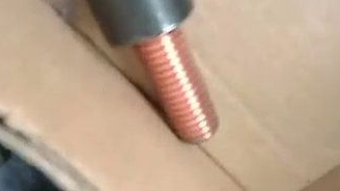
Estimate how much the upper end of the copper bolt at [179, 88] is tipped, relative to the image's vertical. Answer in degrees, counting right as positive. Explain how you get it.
Ends: upper [156, 34]; lower [203, 141]
Result: -24
